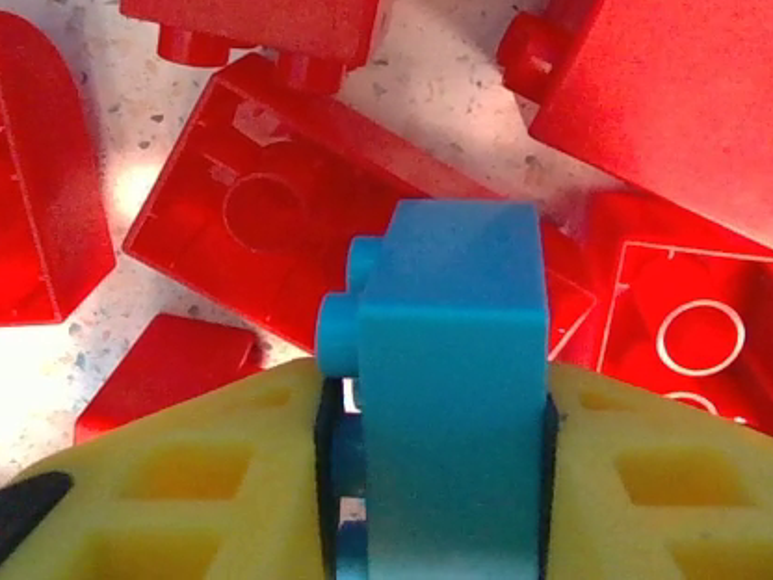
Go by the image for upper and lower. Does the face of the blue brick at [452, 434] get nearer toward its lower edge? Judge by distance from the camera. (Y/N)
N
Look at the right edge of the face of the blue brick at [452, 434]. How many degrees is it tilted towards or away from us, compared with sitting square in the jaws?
2° towards
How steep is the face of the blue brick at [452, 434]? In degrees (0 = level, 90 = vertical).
1°
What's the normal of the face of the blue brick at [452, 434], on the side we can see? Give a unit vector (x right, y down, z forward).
(-0.10, 0.47, -0.88)
